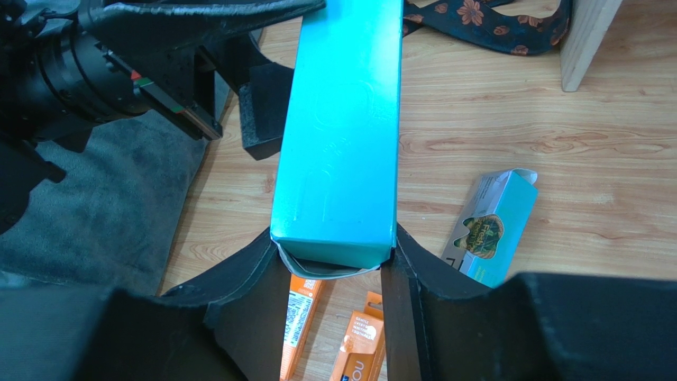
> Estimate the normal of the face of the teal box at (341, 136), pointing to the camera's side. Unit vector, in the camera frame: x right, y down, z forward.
x=-0.12, y=-0.30, z=-0.95
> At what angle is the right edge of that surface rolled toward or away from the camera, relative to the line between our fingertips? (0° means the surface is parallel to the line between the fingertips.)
toward the camera by 7°
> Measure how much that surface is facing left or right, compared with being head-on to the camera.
left by 7°
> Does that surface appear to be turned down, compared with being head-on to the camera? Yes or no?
no
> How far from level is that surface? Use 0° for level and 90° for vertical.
14°
